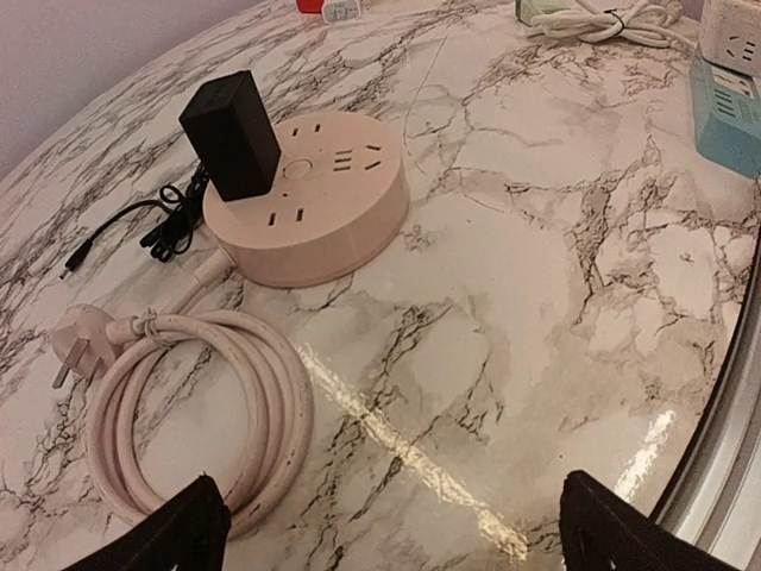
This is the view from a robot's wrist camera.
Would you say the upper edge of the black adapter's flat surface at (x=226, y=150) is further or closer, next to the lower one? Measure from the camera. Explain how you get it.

Normal (right, down, forward): x=0.04, y=0.81, z=-0.59
Result: Closer

